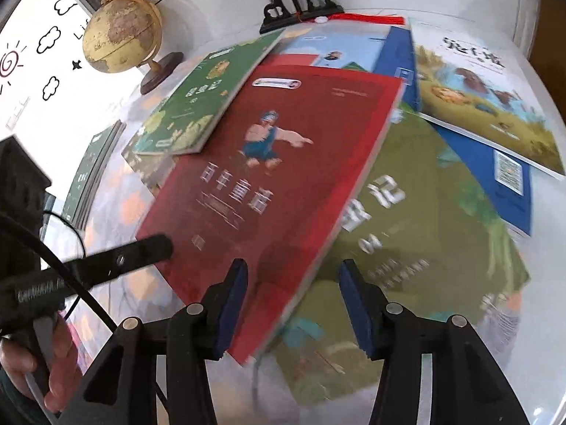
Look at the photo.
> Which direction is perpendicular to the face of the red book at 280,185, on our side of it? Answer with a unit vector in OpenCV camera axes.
(-0.36, -0.30, -0.88)
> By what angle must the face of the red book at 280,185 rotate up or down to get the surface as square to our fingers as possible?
Turn it 35° down
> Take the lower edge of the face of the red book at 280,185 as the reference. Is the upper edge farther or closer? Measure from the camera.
Farther
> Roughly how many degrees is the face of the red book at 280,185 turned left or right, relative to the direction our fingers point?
24° left
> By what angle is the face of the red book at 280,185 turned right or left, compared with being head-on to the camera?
24° left
